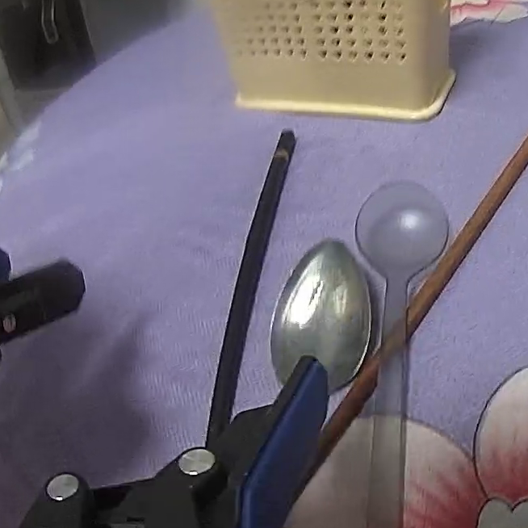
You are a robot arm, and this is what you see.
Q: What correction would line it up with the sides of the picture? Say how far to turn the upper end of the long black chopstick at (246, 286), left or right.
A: turn it left by 13°
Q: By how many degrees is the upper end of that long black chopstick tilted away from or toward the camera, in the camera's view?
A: away from the camera by 41°
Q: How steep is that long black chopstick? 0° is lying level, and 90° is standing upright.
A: 0°
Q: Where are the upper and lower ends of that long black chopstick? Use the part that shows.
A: (290, 130) and (216, 445)
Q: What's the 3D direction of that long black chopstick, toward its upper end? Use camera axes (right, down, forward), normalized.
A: [0.18, -0.75, 0.63]
